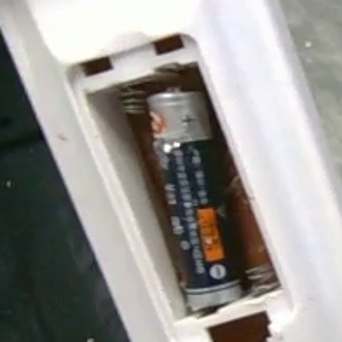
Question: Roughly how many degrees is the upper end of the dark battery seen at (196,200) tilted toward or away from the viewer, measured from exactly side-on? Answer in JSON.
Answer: {"direction": "away", "degrees": 1}

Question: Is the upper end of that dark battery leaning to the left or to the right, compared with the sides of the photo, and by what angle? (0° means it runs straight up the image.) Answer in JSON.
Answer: {"direction": "left", "degrees": 12}

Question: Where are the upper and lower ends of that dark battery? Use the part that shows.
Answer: (173,89) and (219,306)

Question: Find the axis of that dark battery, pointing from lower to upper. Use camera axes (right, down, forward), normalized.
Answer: (-0.17, -0.98, 0.06)

